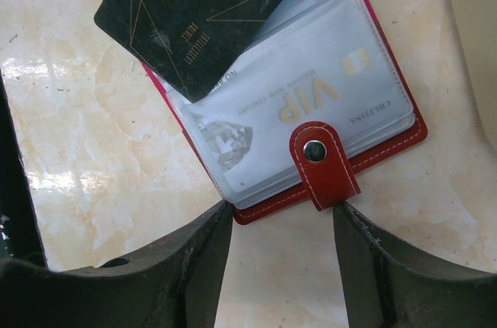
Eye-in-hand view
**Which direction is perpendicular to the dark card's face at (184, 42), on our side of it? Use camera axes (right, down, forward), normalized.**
x=-0.07, y=0.35, z=-0.93

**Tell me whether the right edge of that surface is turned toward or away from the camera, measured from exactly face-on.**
toward

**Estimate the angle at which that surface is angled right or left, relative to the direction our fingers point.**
3° right

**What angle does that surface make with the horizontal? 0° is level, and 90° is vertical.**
11°

